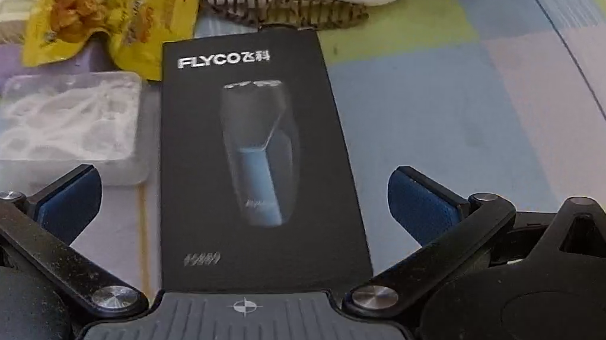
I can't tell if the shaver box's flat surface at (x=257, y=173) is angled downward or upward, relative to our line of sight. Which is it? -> up
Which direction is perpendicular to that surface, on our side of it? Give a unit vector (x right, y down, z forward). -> [0.08, -0.41, -0.91]
